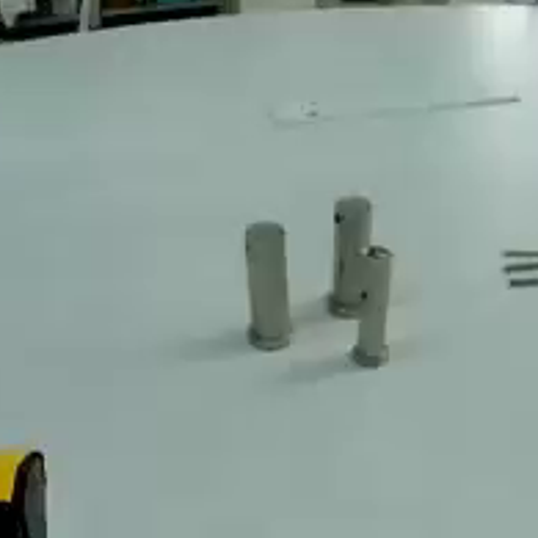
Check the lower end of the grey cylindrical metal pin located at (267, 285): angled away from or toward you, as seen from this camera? away
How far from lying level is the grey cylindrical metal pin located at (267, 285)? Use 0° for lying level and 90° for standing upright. 88 deg
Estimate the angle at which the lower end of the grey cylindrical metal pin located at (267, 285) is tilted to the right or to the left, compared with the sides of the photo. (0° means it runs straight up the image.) right by 4 deg
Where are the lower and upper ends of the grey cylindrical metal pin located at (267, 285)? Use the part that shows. (272, 349) and (264, 222)
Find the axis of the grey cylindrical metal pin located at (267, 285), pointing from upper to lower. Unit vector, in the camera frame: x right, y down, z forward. [0.05, 0.83, 0.55]
